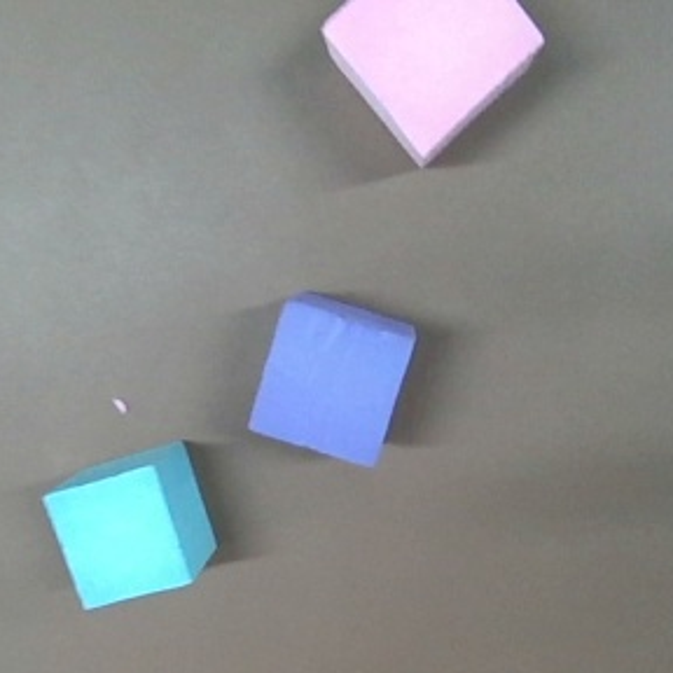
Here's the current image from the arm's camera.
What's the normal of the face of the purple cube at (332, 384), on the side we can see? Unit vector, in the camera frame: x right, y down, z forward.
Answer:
[-0.07, 0.06, -1.00]
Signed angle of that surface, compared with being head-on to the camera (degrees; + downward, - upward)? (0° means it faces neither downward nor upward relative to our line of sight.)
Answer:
6
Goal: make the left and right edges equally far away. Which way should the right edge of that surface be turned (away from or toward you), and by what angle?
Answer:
turn it 4 degrees away from me
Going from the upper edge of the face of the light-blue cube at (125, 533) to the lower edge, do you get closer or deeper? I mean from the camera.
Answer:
deeper
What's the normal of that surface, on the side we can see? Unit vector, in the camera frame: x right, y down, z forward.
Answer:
[-0.06, 0.09, -0.99]
